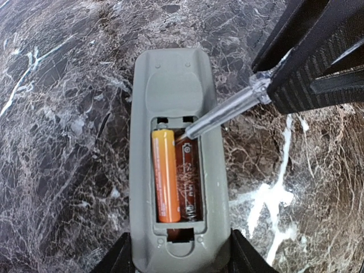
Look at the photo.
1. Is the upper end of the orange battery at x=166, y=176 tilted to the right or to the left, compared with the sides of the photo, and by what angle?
5 degrees left
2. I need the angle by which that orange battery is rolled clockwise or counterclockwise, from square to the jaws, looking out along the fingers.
5 degrees CCW
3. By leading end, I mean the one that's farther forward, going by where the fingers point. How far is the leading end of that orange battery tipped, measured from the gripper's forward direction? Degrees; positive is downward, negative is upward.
-53
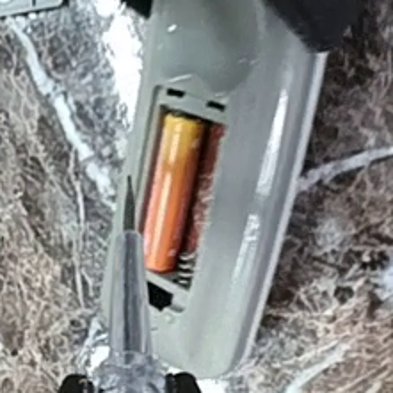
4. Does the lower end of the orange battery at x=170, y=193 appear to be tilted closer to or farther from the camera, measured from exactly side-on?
farther
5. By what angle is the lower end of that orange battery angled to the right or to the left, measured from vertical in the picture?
10 degrees left
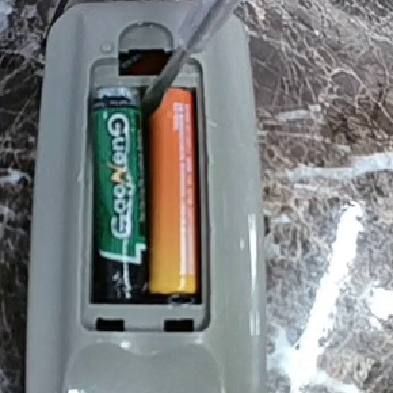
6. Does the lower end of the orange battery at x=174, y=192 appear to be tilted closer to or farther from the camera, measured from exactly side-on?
closer
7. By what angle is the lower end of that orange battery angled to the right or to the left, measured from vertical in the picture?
0 degrees
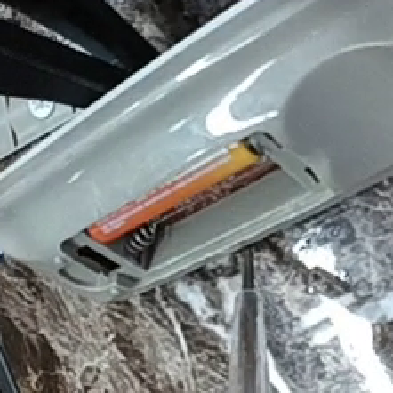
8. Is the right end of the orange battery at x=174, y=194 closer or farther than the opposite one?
closer
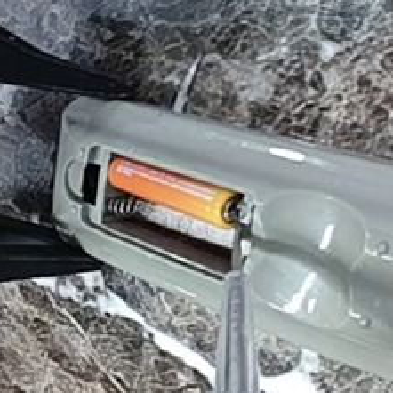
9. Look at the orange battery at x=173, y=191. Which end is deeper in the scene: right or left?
left
